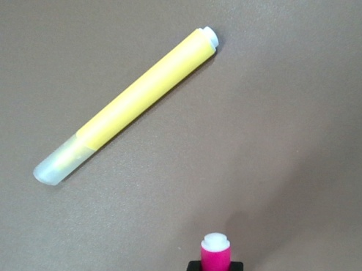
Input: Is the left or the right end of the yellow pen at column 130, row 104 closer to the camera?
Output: right
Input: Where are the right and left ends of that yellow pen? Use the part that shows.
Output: column 214, row 32 and column 40, row 181
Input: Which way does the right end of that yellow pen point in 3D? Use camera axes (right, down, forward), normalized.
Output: [0.76, -0.62, -0.18]
